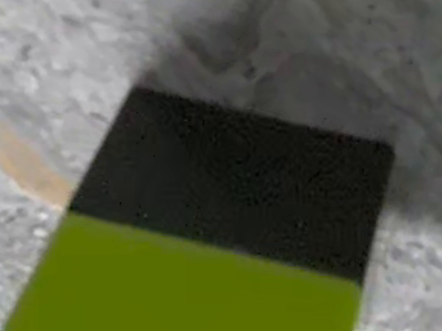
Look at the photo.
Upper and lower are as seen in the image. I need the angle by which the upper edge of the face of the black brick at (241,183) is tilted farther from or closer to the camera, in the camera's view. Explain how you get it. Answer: Normal (right, down, forward): [0.03, -0.71, -0.70]
Result: farther by 45 degrees
